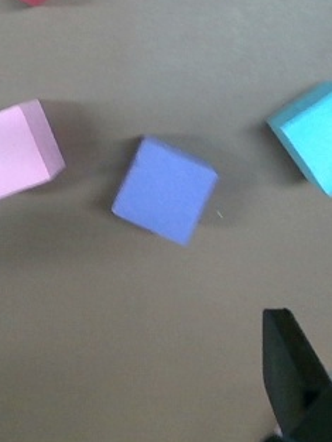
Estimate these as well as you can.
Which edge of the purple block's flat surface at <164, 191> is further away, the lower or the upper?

Lower.

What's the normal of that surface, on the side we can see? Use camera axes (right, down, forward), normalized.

(0.03, 0.25, -0.97)

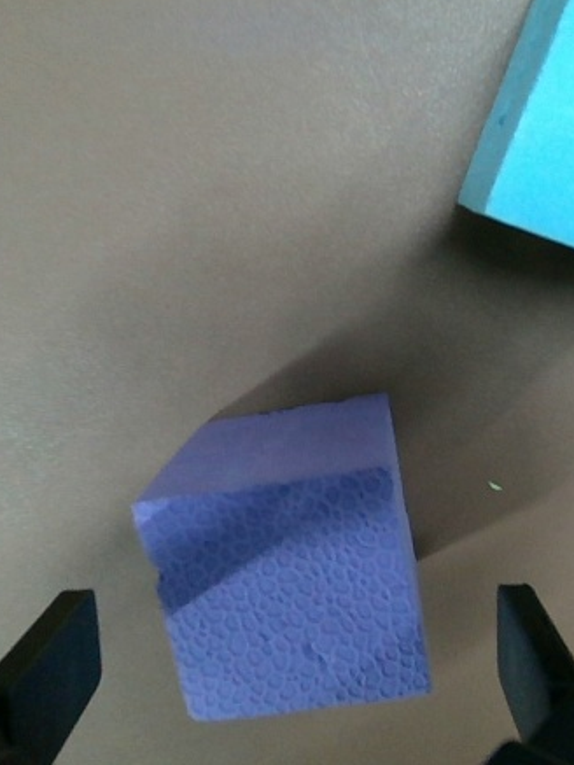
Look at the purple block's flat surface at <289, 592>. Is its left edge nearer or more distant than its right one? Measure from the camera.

More distant.

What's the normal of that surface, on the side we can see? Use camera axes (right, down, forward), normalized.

(-0.15, 0.27, -0.95)

